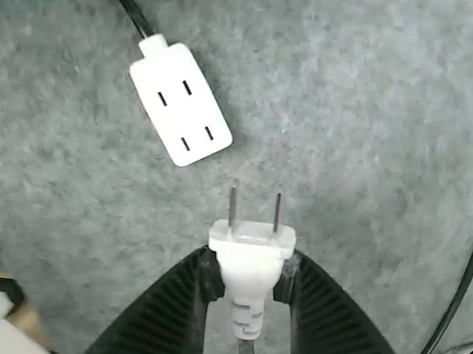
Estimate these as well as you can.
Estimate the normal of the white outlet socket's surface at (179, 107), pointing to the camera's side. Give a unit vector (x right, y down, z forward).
[0.08, 0.24, -0.97]

